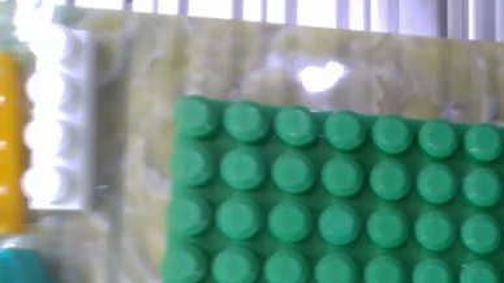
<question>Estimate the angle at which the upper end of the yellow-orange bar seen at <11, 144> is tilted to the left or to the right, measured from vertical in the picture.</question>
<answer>Left by 1 degree.</answer>
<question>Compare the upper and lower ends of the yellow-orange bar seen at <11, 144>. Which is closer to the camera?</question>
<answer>Lower.</answer>
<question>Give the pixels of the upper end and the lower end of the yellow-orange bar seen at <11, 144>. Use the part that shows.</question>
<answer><10, 53> and <12, 233></answer>
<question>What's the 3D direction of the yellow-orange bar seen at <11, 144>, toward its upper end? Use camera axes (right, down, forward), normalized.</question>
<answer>x=-0.05, y=-0.97, z=0.26</answer>
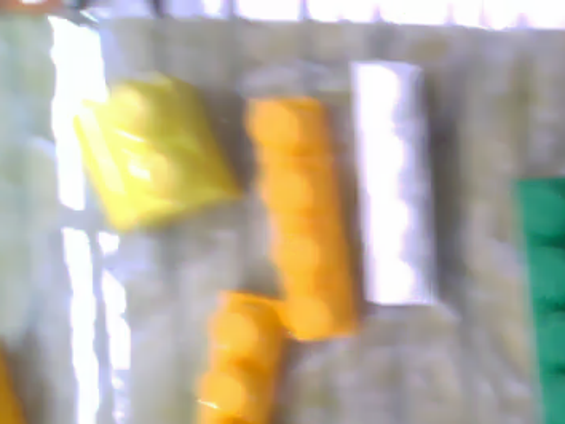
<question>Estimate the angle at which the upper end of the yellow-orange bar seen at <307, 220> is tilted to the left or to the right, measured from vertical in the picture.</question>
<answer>Left by 11 degrees.</answer>
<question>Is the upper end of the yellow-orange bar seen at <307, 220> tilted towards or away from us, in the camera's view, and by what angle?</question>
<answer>Away by 1 degree.</answer>
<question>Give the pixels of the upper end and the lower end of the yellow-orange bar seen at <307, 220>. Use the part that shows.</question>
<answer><284, 97> and <329, 338></answer>
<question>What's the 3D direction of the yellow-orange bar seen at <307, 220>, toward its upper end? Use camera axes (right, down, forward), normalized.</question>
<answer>x=-0.17, y=-0.99, z=0.03</answer>
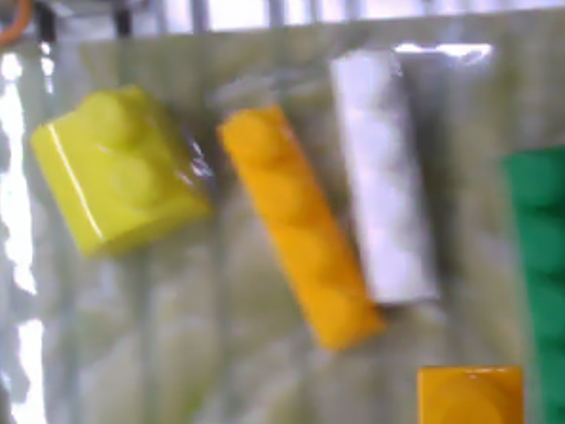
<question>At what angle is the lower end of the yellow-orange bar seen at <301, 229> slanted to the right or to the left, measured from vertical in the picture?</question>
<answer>Right by 26 degrees.</answer>
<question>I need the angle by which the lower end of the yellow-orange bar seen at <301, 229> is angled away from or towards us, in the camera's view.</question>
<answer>Towards by 7 degrees.</answer>
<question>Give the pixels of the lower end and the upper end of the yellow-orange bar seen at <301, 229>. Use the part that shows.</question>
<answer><356, 341> and <244, 110></answer>
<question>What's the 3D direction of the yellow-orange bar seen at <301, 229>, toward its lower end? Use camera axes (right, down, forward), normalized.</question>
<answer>x=0.41, y=0.90, z=-0.14</answer>
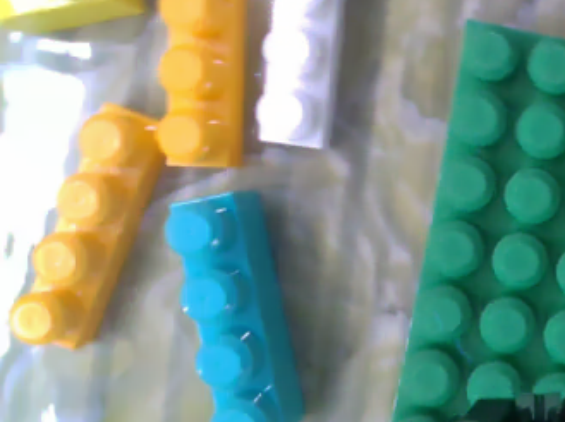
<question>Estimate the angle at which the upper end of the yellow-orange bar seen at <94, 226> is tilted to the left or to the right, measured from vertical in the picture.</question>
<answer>Right by 19 degrees.</answer>
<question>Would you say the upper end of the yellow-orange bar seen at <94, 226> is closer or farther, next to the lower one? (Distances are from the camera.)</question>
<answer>Closer.</answer>
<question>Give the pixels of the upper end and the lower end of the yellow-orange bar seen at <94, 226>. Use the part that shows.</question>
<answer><134, 111> and <52, 347></answer>
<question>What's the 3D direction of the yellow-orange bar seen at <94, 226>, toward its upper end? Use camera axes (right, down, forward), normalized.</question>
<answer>x=0.31, y=-0.93, z=-0.17</answer>
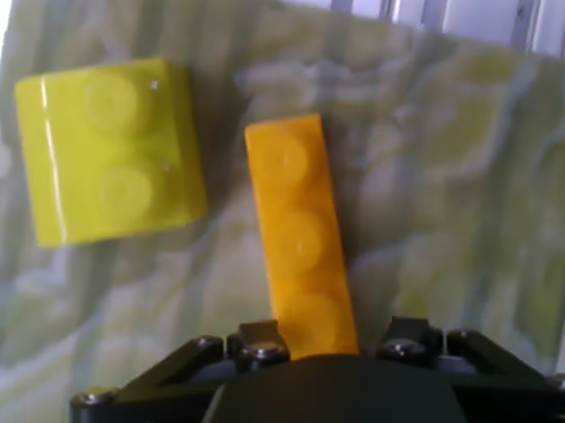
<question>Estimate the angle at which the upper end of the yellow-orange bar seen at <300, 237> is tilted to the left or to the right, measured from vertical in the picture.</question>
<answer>Left by 11 degrees.</answer>
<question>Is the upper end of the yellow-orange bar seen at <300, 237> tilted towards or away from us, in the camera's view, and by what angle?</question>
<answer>Towards by 8 degrees.</answer>
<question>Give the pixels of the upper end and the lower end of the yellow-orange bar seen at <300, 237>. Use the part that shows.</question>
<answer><278, 120> and <323, 360></answer>
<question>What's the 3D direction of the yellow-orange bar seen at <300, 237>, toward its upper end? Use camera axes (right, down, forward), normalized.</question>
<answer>x=-0.19, y=-0.98, z=-0.09</answer>
